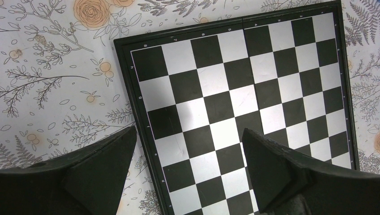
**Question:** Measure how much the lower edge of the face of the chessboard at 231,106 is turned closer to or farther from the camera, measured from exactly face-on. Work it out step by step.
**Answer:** Normal (right, down, forward): [0.22, 0.08, -0.97]
Result: farther by 5°

